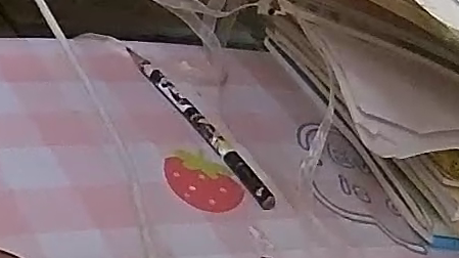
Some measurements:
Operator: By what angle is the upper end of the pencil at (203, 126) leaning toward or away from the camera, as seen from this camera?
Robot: 41 deg away from the camera
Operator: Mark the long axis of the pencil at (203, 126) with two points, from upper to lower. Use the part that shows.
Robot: (128, 49) and (273, 208)
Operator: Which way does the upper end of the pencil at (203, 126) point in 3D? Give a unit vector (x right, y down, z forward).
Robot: (-0.55, -0.55, 0.62)
